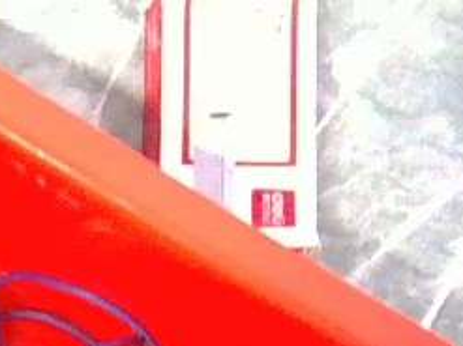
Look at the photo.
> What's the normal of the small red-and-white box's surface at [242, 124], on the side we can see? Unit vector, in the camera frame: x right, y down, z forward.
[0.24, -0.35, -0.91]
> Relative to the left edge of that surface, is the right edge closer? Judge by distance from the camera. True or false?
False.
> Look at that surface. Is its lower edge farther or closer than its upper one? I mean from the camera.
Closer.
